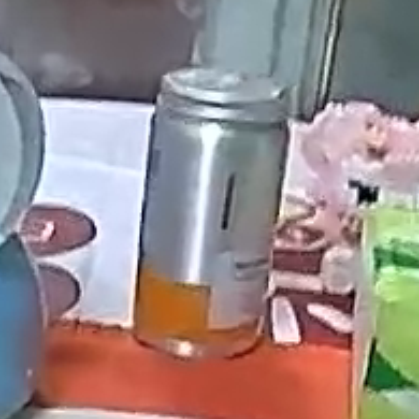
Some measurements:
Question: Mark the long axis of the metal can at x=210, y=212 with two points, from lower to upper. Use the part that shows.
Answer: x=196, y=356 and x=226, y=68

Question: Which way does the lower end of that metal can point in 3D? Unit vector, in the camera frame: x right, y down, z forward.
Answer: (-0.09, 0.96, 0.26)

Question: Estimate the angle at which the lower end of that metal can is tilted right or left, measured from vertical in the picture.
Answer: 6 deg left

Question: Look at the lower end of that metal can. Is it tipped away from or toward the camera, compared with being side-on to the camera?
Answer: Away from the camera

